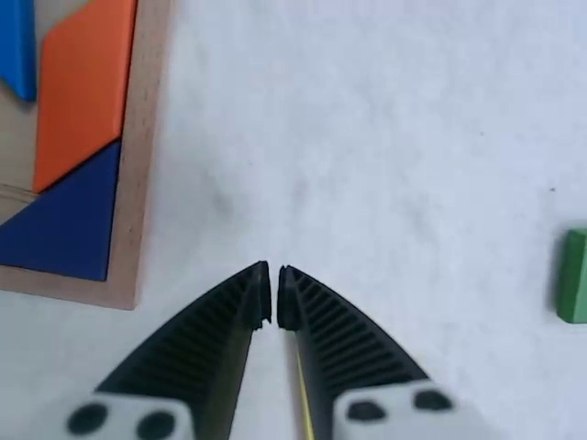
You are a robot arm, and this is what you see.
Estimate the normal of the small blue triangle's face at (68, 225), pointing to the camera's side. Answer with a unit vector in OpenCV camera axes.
x=-0.04, y=0.22, z=-0.97
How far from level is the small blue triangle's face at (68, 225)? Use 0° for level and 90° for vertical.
2°
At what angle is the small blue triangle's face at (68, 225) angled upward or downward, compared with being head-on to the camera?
down by 16°
